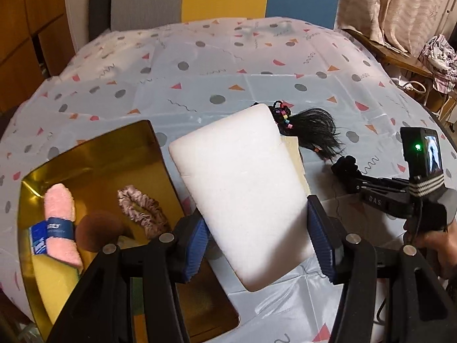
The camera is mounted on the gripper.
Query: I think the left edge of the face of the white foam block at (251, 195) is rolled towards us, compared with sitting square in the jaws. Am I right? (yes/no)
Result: Yes.
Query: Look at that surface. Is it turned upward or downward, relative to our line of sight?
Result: Downward.
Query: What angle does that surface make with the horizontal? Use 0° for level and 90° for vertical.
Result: 37°.
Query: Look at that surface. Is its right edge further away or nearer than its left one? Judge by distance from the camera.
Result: Further away.
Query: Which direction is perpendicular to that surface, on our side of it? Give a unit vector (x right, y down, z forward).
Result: x=0.14, y=0.08, z=-0.99
